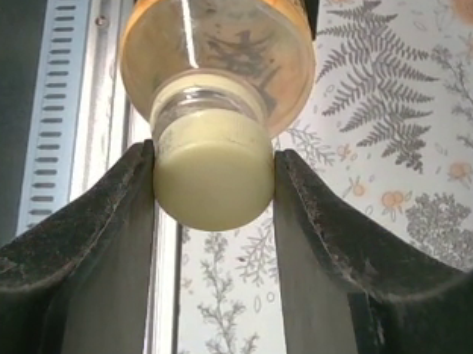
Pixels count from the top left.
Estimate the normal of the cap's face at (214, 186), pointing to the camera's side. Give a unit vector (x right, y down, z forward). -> (0.05, 0.58, -0.81)
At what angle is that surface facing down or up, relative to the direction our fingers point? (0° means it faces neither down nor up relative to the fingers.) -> 23° up
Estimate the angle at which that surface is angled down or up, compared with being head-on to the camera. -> 37° down
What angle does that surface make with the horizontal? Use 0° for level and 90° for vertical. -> 49°
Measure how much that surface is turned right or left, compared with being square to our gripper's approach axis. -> 2° right
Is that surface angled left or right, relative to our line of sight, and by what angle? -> 2° right
